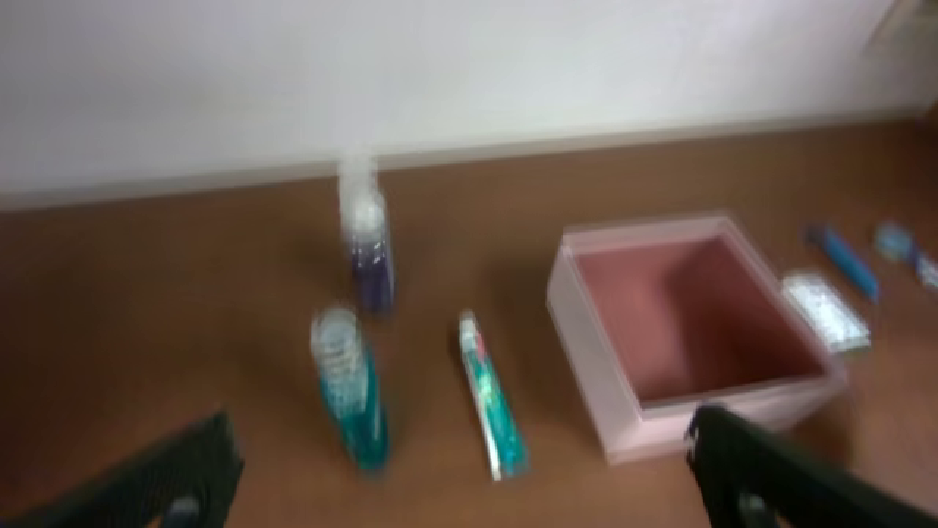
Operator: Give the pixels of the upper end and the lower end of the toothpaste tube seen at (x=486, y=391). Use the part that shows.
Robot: (x=461, y=313) and (x=513, y=476)
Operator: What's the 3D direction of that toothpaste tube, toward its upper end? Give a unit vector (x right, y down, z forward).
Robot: x=-0.28, y=-0.80, z=0.54
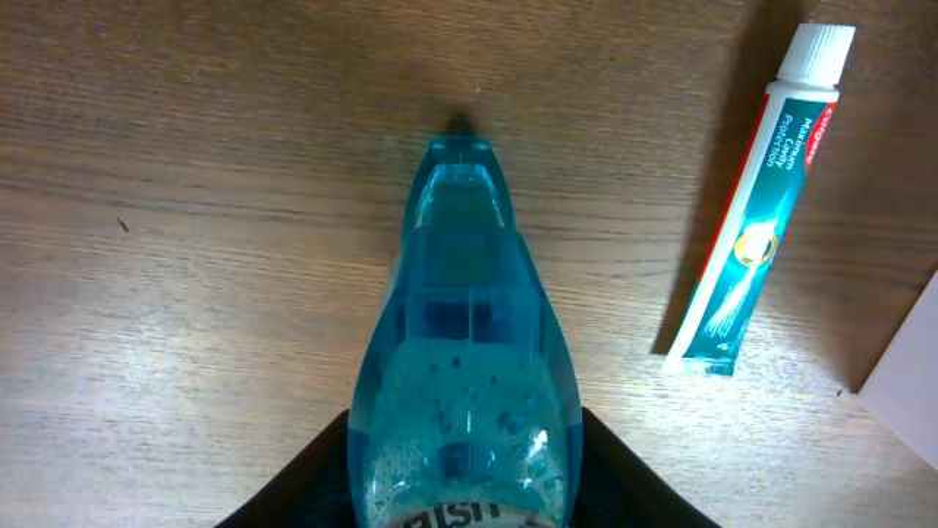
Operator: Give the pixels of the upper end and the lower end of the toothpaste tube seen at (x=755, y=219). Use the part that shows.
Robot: (x=833, y=25) and (x=689, y=380)
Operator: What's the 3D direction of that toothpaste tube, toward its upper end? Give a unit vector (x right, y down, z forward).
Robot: x=0.08, y=-0.87, z=-0.49
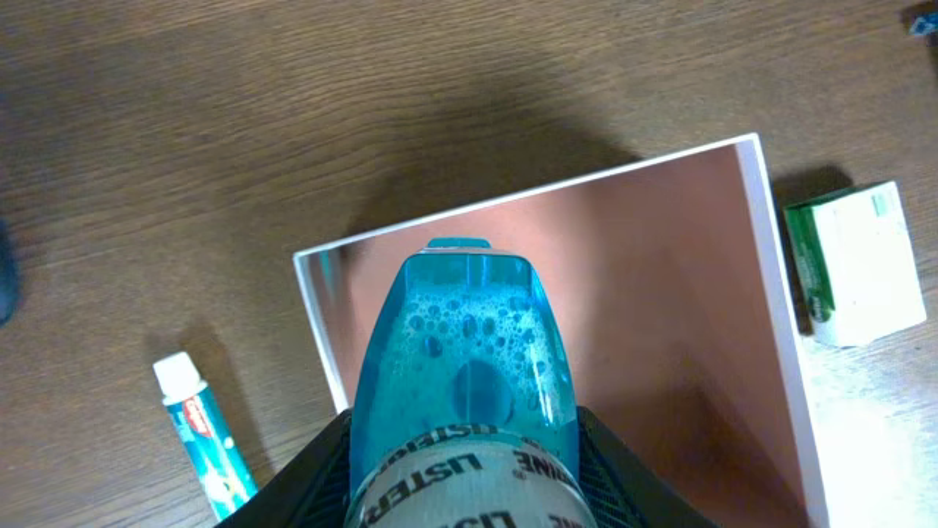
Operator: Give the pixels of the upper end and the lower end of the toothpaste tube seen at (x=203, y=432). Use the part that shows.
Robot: (x=167, y=357) and (x=240, y=508)
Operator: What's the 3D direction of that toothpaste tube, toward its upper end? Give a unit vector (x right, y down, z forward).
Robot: x=-0.35, y=-0.93, z=-0.14
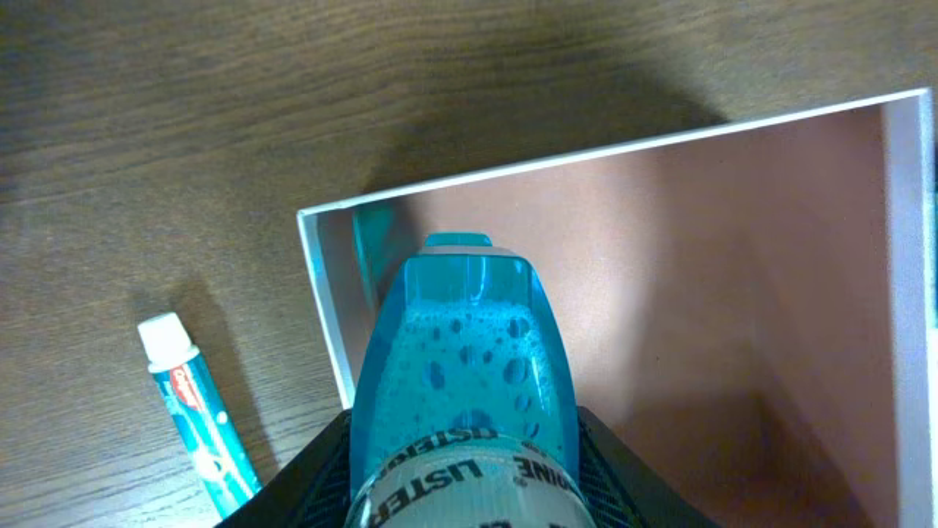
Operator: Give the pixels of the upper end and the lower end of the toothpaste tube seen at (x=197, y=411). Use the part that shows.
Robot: (x=157, y=316) and (x=239, y=508)
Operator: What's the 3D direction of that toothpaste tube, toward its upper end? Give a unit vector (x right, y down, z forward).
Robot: x=-0.26, y=-0.94, z=-0.20
